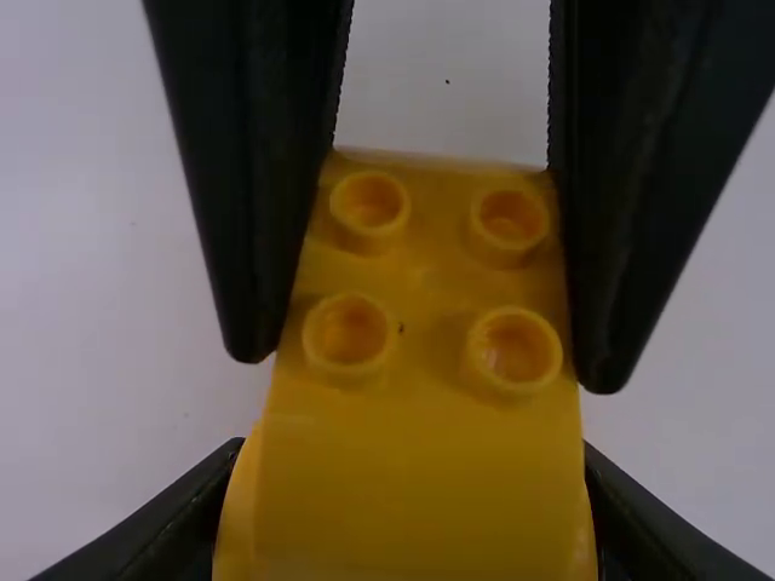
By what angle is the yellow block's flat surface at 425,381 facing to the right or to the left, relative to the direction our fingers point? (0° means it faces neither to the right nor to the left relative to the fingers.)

1 deg right

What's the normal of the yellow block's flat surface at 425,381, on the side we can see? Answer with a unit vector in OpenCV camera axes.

[-0.01, -0.27, -0.96]

